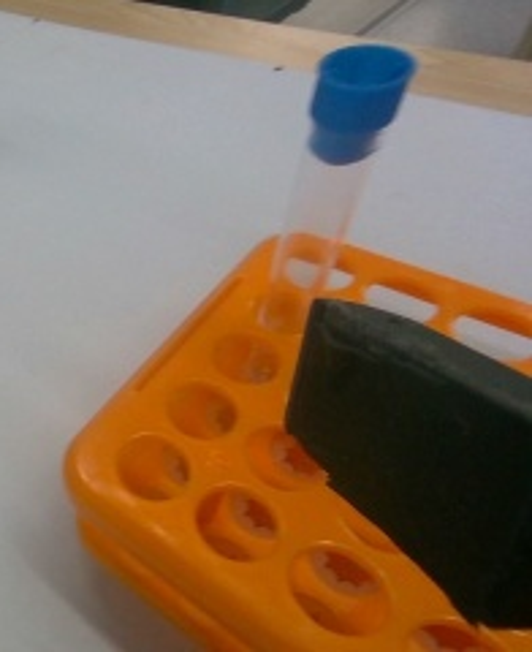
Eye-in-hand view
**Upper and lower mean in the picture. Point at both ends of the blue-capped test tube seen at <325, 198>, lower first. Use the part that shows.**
<281, 331> and <375, 45>

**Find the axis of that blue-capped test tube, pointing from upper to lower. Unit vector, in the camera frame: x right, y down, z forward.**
x=-0.14, y=0.54, z=0.83

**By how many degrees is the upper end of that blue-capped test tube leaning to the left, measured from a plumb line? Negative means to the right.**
0

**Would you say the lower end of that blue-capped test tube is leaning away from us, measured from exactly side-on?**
yes

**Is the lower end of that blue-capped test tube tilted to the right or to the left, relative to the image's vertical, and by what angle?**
to the left by 18°

